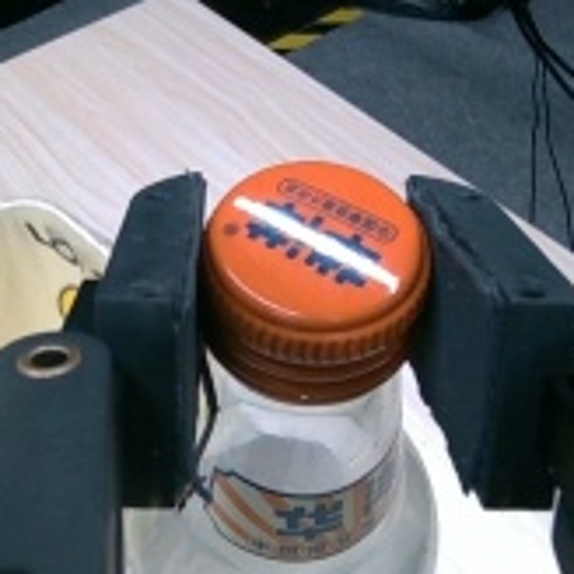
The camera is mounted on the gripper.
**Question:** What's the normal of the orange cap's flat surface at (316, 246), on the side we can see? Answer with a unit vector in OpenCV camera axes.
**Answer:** [0.06, -0.64, -0.76]

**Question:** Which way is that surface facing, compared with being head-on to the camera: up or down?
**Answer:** Up

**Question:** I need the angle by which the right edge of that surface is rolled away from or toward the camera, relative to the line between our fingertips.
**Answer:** 1° away

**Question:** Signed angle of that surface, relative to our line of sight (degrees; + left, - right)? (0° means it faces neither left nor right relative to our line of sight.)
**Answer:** -7

